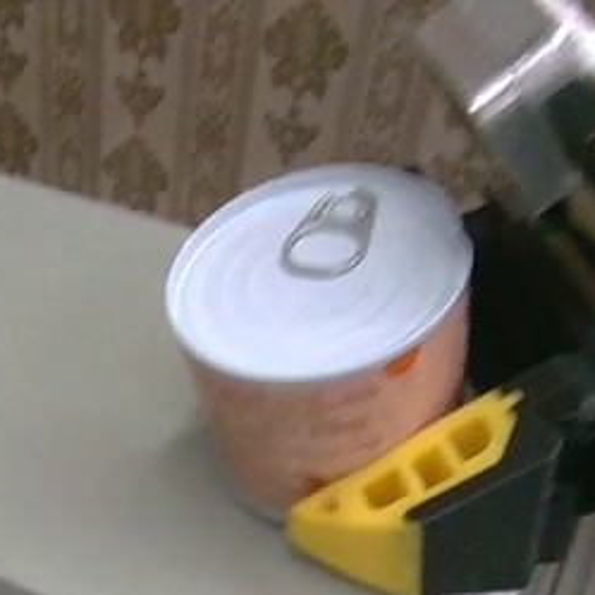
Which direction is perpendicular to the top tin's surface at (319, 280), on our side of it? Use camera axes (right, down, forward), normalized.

(-0.13, -0.67, -0.73)

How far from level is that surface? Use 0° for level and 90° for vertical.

23 degrees

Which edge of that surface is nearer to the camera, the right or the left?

the right edge

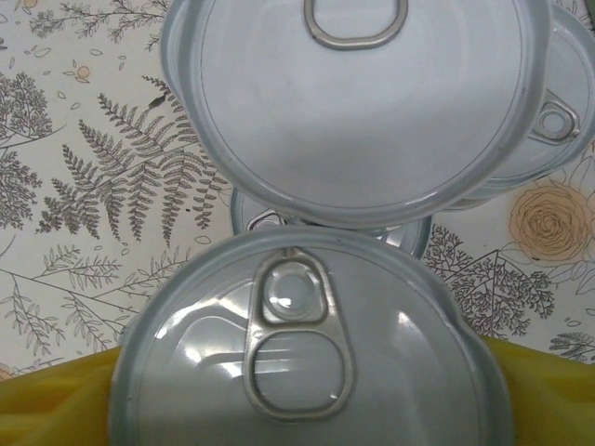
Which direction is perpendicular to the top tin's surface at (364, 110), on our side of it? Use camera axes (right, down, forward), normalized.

(-0.11, -0.07, -0.99)

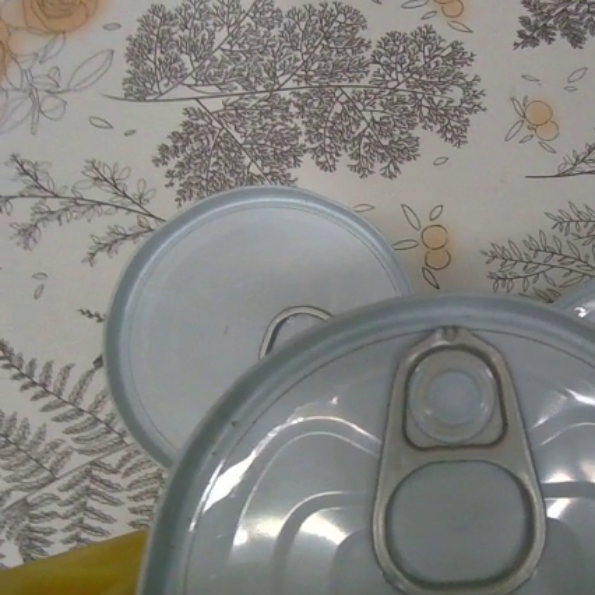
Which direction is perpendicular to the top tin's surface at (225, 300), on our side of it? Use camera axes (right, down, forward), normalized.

(-0.23, -0.15, -0.96)

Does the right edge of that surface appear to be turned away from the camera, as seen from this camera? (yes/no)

no

